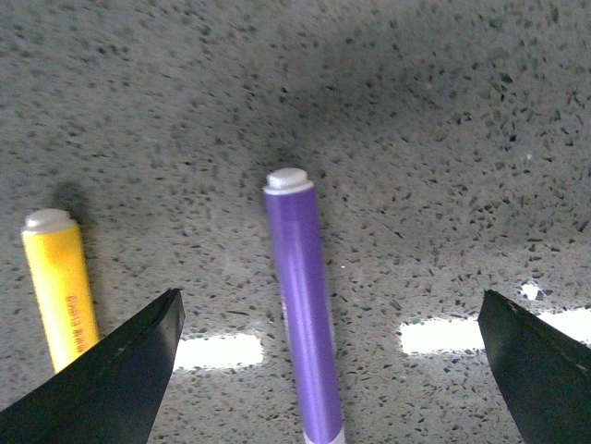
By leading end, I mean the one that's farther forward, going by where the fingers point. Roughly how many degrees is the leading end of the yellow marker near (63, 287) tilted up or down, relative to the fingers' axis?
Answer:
74 degrees up
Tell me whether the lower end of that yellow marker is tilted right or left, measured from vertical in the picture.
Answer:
right
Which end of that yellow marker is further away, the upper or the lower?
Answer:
lower
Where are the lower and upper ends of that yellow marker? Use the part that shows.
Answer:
(76, 366) and (50, 208)
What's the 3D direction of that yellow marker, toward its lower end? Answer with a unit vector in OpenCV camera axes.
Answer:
x=0.00, y=0.98, z=0.22
